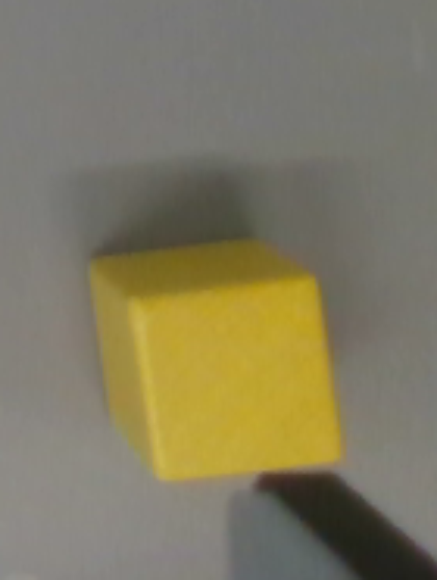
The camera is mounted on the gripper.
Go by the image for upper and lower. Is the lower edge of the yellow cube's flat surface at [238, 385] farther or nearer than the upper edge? farther
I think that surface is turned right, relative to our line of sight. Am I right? yes
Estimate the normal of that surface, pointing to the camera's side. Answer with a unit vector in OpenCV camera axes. [0.31, 0.24, -0.92]
